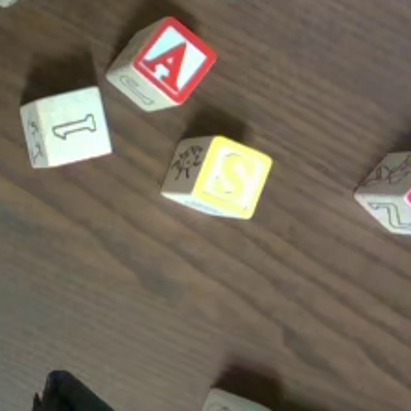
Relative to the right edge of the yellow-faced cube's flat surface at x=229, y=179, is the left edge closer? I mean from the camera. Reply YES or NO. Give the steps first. Normal (right, down, forward): x=0.49, y=0.06, z=-0.87
Result: YES
